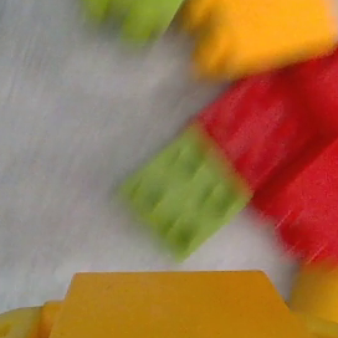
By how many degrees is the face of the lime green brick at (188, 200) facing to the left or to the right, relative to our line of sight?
To the right by 10°.
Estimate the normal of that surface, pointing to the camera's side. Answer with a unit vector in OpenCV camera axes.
(0.13, -0.01, -0.99)
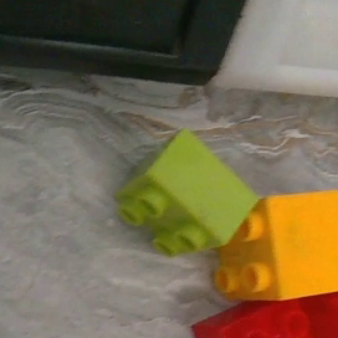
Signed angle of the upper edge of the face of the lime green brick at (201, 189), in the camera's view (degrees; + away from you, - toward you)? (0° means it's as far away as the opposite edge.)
14
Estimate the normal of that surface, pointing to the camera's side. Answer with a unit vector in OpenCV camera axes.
(0.40, -0.25, -0.88)
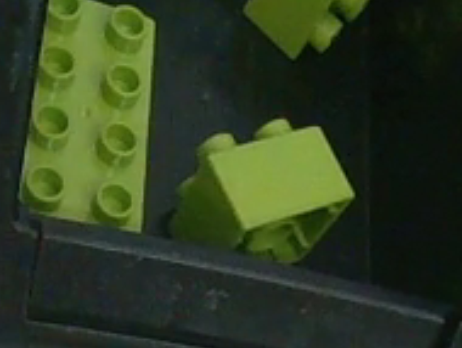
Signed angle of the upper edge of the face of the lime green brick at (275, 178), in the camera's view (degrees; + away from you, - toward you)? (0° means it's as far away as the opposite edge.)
32
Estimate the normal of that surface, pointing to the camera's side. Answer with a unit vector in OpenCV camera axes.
(0.36, -0.50, -0.79)
